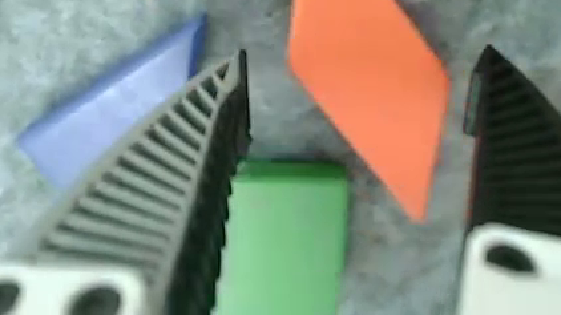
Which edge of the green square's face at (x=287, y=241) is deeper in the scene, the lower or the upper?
Lower

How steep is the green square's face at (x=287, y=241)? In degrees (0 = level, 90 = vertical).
2 deg

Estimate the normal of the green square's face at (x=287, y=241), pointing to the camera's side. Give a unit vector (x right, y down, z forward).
(-0.01, 0.48, -0.88)

